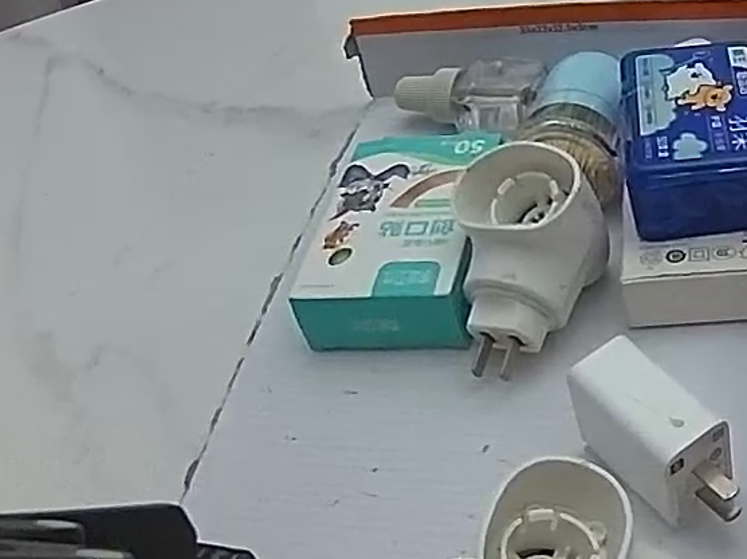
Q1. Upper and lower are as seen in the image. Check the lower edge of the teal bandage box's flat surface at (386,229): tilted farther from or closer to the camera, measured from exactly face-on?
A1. Closer to the camera.

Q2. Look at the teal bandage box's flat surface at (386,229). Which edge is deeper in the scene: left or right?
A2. The left edge.

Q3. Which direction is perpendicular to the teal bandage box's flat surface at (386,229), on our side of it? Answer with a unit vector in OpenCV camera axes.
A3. [-0.30, -0.70, -0.65]

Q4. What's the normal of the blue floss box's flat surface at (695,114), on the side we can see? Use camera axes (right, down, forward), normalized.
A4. [-0.29, -0.72, -0.63]

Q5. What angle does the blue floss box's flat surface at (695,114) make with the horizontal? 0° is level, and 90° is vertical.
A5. 1 degree.

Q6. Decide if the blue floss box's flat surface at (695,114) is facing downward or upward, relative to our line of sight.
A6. Upward.

